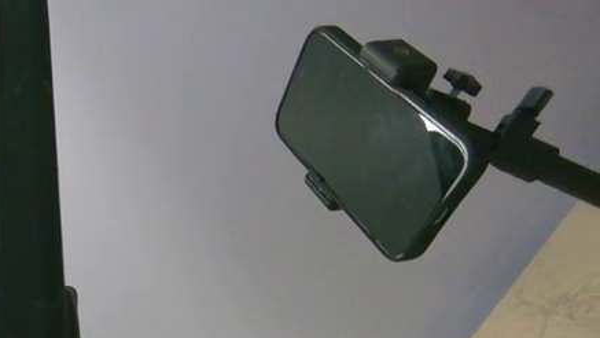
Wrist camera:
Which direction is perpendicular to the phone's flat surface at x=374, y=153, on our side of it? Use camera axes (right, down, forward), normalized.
[-0.80, 0.04, -0.59]

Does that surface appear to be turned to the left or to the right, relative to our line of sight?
to the left

